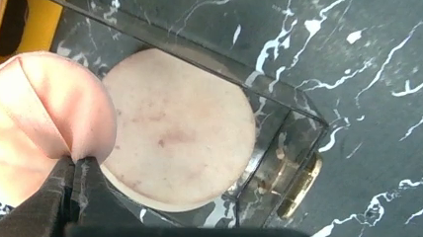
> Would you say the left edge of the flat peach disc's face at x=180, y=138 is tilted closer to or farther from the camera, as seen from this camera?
closer
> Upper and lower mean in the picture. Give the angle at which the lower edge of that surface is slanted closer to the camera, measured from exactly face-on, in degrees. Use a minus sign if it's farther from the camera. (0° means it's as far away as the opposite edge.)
19
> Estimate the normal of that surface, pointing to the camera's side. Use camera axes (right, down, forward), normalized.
(0.24, -0.36, -0.90)
